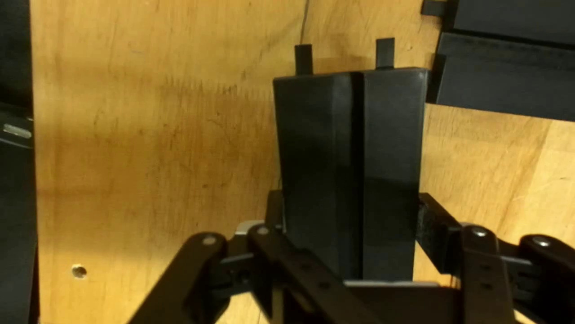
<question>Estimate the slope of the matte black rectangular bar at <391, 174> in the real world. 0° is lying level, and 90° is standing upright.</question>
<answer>4 degrees</answer>
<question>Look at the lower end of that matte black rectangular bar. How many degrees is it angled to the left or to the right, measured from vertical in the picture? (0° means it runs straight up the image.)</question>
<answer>1 degree left</answer>
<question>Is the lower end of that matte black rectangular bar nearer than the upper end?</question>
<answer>no</answer>
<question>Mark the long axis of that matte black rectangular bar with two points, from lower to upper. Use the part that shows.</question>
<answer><389, 282> and <392, 69></answer>
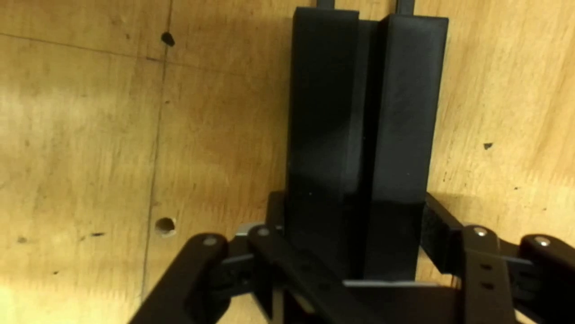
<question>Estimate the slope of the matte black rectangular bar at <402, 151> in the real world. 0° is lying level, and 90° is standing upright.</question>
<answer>3 degrees</answer>
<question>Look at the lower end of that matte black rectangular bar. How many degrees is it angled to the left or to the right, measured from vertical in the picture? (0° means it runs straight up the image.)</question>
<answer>6 degrees left</answer>
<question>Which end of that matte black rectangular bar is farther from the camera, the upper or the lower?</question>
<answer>lower</answer>
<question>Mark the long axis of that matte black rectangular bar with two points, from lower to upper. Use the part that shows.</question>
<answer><389, 282> and <416, 13></answer>
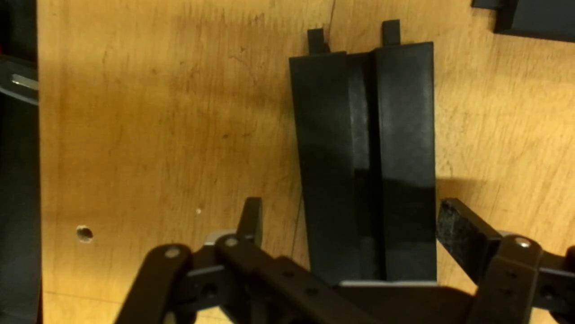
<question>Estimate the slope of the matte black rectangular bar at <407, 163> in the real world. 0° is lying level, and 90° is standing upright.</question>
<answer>2 degrees</answer>
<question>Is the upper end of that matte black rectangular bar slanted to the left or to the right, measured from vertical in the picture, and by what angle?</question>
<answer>1 degree left</answer>
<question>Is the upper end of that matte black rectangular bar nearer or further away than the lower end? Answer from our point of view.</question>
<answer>nearer</answer>
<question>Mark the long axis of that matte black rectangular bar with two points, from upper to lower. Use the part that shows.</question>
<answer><405, 44> and <410, 282></answer>
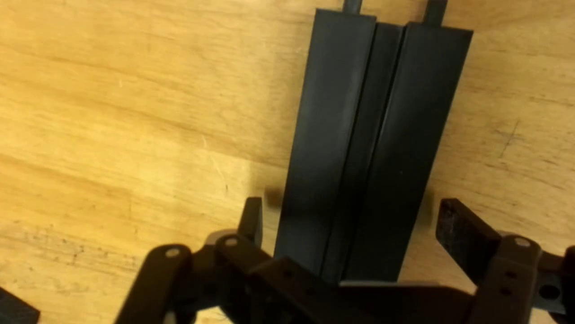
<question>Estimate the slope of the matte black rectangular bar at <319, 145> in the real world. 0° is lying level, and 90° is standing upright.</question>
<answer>2 degrees</answer>
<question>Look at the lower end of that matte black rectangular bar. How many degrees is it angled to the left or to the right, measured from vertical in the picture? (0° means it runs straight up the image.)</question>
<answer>11 degrees left</answer>
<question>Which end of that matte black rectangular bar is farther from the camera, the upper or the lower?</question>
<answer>lower</answer>
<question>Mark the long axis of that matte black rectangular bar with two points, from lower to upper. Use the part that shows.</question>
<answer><295, 270> and <345, 12></answer>
